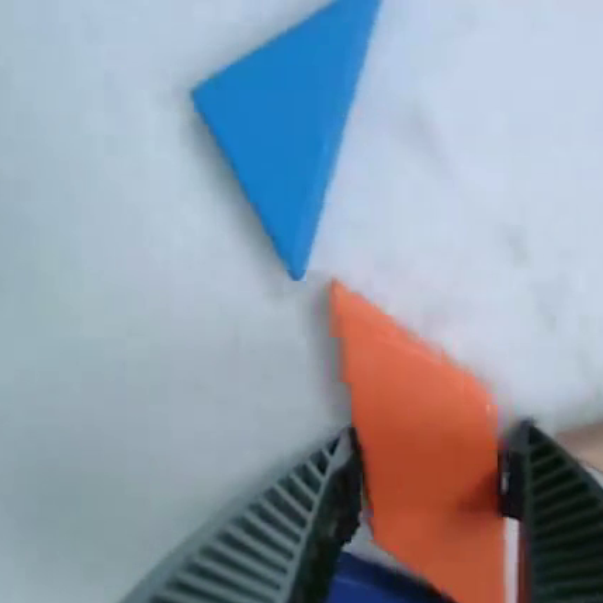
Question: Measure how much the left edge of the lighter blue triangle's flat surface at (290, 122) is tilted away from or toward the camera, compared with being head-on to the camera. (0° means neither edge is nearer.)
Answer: Away from the camera by 8 degrees

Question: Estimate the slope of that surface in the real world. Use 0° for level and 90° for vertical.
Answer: 1 degree

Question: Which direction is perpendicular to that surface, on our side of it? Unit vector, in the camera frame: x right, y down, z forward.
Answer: x=-0.12, y=0.20, z=-0.97

